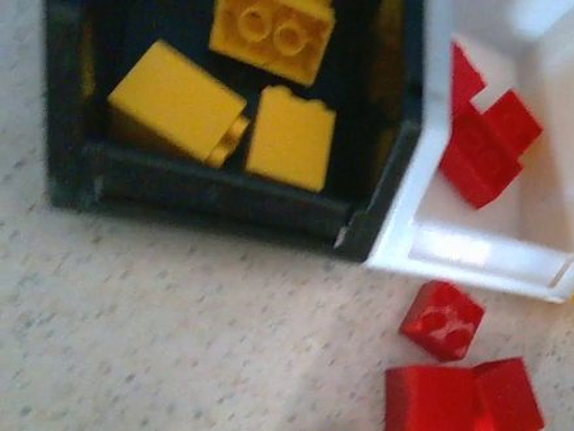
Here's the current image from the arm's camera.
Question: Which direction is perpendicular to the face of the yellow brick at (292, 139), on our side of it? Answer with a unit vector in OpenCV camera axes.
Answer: (0.24, -0.35, -0.90)

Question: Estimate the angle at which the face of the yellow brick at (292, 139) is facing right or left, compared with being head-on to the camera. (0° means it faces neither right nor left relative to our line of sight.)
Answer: Right by 17°.

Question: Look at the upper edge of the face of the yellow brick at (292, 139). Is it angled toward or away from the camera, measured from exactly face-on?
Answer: Away from the camera.

